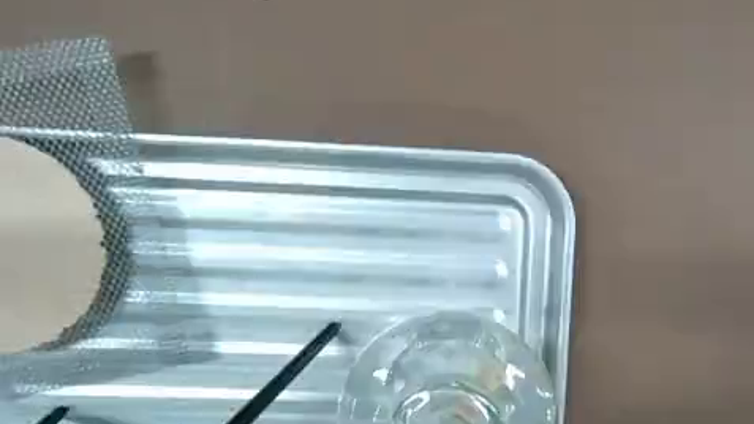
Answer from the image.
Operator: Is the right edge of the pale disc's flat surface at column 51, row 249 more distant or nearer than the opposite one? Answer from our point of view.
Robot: Nearer.
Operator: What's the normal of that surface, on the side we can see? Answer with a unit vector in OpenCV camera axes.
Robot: [-0.12, -0.01, -0.99]
